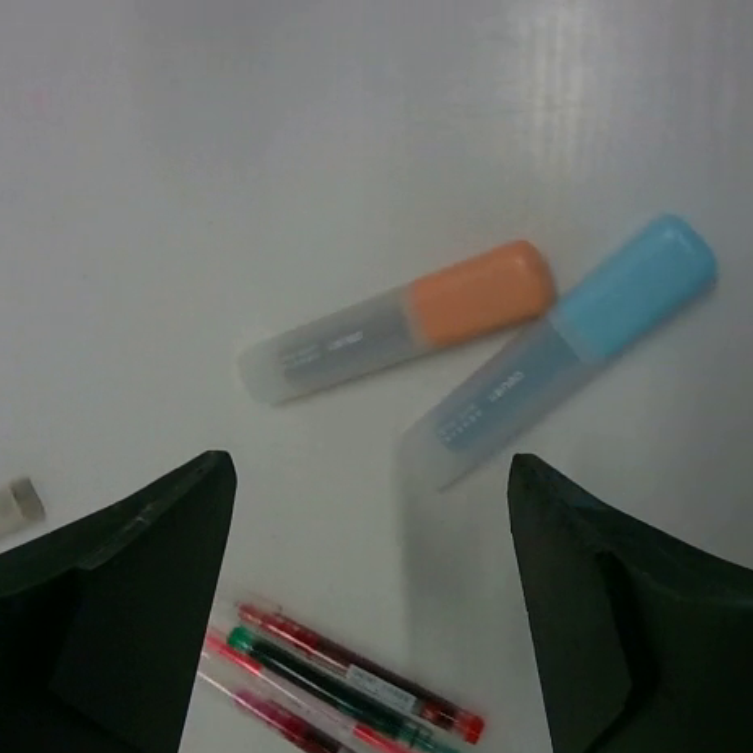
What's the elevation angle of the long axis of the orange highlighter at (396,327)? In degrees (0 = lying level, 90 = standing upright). 9°.
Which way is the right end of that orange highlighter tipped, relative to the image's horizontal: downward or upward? Up.
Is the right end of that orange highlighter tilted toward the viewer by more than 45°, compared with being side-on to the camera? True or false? False.
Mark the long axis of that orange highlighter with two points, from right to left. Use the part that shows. (550,269) and (245,385)
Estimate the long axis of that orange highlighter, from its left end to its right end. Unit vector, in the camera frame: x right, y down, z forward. (0.79, -0.27, -0.56)
